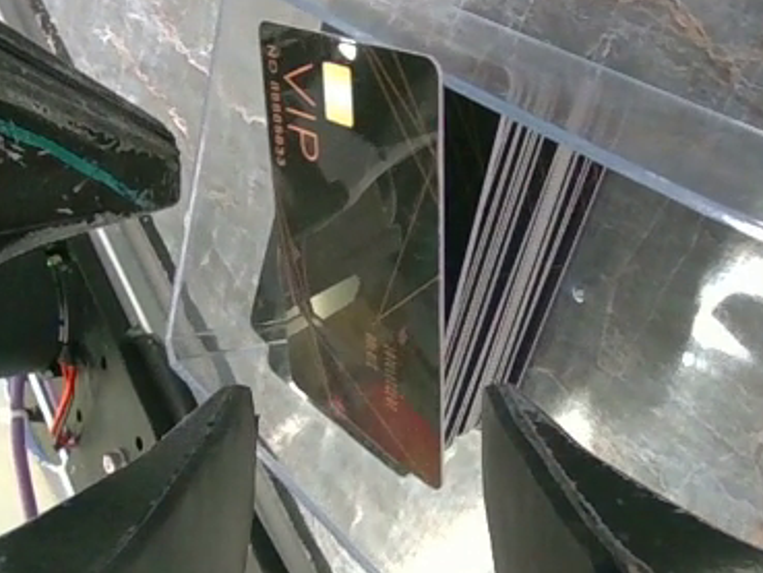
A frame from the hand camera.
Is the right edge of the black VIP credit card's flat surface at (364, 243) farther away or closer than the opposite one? closer
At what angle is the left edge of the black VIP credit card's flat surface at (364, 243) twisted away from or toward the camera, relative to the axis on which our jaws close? away by 50 degrees
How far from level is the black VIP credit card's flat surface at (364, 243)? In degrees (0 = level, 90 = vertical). 13 degrees
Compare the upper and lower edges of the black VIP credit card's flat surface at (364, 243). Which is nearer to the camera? upper
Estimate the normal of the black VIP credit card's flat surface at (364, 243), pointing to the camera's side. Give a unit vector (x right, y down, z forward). [-0.77, 0.30, -0.56]
